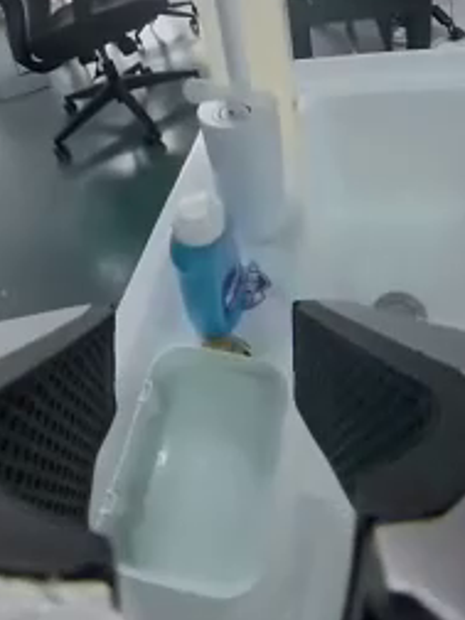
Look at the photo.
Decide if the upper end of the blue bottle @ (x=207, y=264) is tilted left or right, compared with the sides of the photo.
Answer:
Left.
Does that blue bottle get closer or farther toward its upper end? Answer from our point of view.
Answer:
Closer.
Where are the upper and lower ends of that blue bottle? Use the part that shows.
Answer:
(x=195, y=192) and (x=220, y=340)
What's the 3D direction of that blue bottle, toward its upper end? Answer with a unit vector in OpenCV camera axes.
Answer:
(-0.07, -0.57, -0.82)
